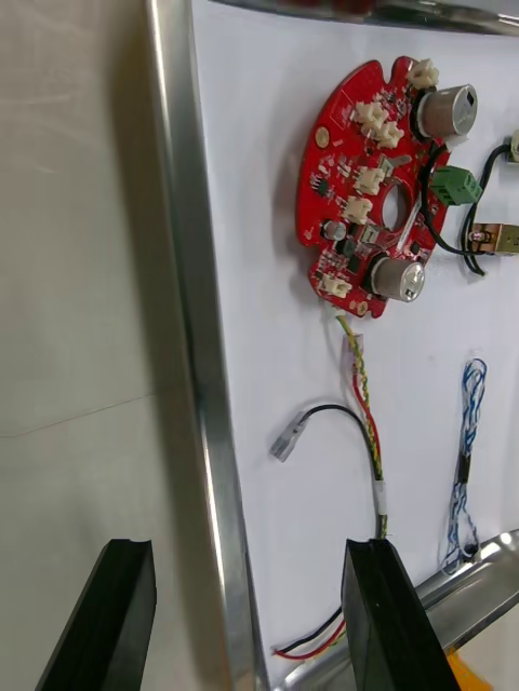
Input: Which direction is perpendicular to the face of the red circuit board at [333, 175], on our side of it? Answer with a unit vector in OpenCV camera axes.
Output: (0.53, 0.23, -0.82)
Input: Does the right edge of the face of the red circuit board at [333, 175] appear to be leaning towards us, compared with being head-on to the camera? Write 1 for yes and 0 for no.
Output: 0
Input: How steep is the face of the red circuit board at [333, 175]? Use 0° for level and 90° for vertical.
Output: 2 degrees
